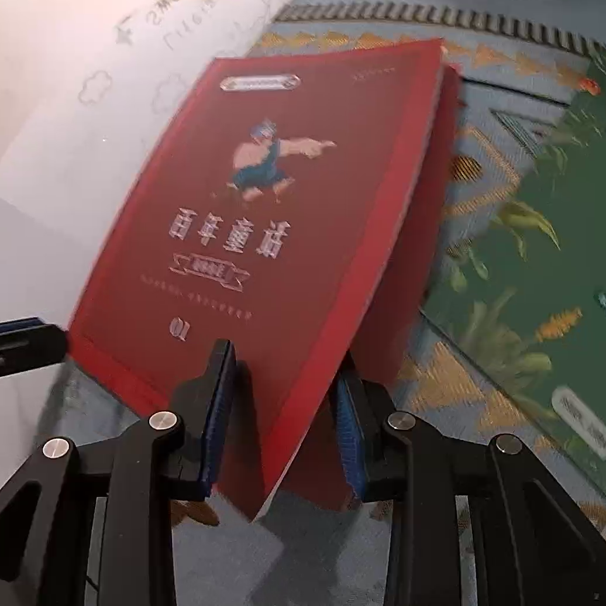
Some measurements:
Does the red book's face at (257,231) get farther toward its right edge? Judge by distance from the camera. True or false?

false

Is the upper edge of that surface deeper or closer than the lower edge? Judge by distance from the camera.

deeper

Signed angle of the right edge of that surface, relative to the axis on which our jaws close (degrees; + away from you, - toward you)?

-26

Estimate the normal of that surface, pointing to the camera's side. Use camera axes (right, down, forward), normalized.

[-0.37, -0.30, -0.88]

